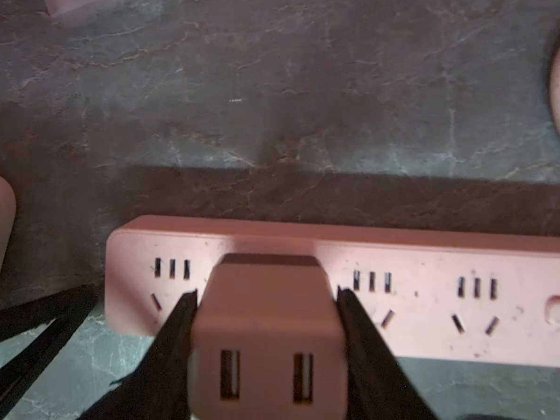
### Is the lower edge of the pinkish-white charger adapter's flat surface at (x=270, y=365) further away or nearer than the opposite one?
Further away.

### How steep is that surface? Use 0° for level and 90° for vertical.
7°.

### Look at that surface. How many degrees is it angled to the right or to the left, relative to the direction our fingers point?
6° left.

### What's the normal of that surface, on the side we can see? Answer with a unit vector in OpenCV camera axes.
x=-0.03, y=0.14, z=-0.99

